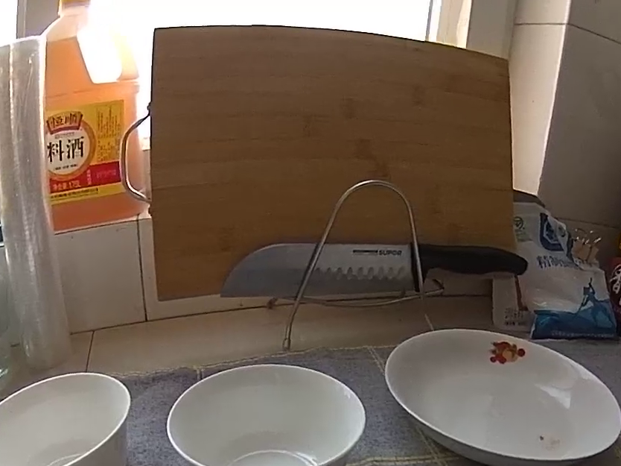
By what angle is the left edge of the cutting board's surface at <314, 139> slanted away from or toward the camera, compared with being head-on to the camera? 19° toward.
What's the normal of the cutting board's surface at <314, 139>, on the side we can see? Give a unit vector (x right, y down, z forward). [0.32, -0.07, -0.95]
